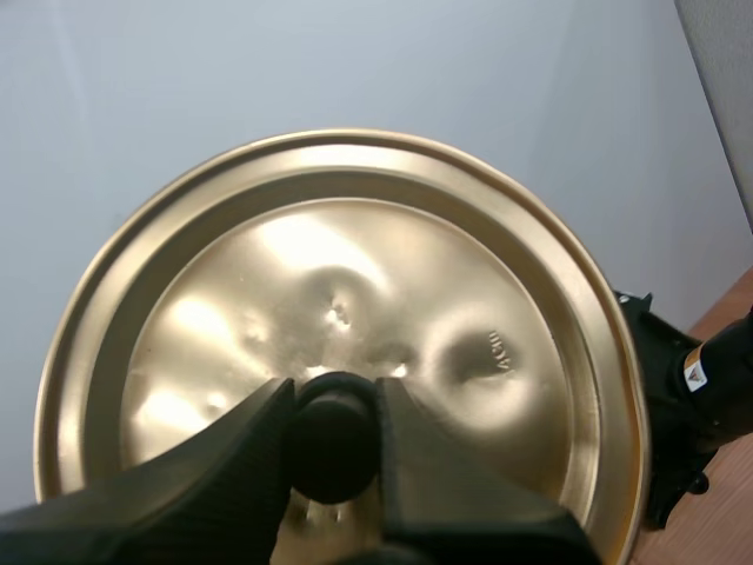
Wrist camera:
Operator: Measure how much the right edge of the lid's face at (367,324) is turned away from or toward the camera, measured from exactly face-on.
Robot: 4 degrees toward.
